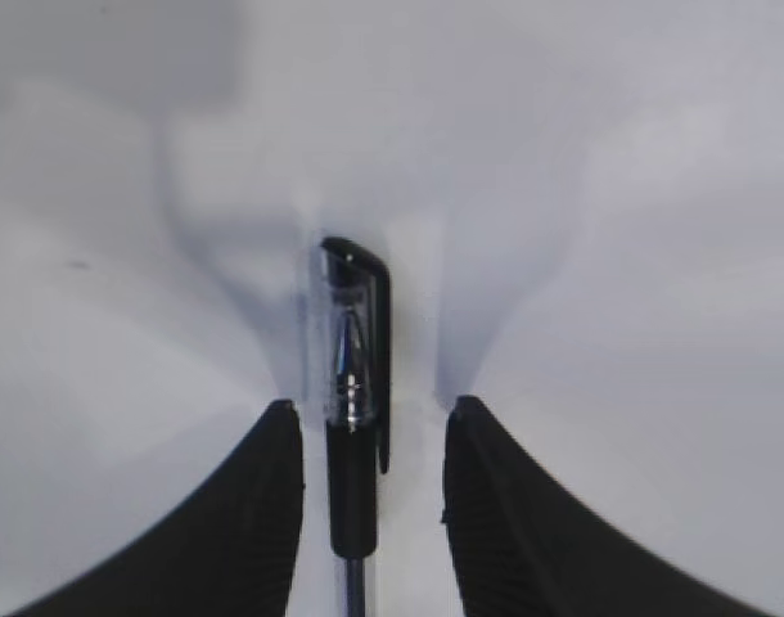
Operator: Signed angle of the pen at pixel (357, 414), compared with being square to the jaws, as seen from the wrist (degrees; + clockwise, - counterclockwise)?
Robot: 1
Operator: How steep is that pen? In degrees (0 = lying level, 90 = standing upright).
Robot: 5°
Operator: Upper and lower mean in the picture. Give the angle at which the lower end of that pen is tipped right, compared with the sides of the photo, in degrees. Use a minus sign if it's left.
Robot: -1
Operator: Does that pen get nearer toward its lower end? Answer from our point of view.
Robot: Nope
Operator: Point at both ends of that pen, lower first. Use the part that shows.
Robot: (355, 616) and (359, 238)
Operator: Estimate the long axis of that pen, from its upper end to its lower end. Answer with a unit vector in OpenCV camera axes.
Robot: (-0.02, 0.96, 0.27)
